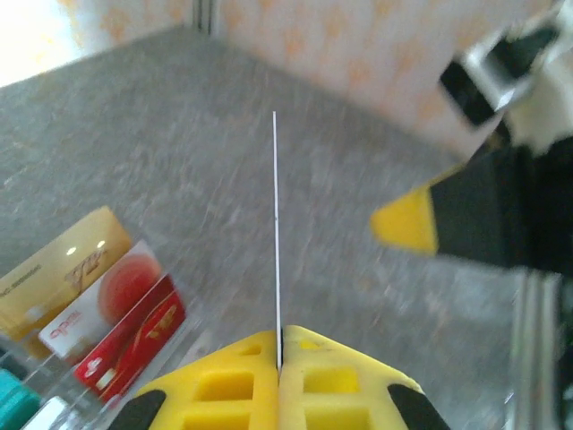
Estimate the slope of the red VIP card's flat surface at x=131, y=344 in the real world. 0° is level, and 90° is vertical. 66°.
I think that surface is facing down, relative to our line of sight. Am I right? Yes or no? Yes.
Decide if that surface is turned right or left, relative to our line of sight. Right.
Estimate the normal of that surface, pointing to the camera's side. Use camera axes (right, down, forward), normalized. [0.88, 0.17, -0.45]
